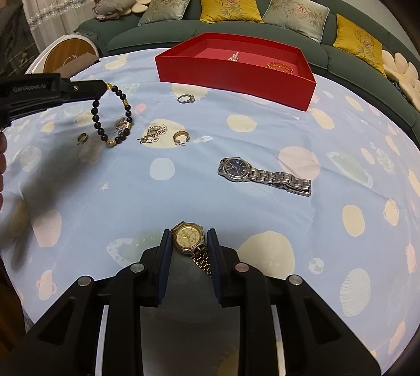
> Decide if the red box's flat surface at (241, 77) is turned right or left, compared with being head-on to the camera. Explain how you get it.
Normal (right, down, forward): (-0.36, 0.81, -0.46)
Result: Left.
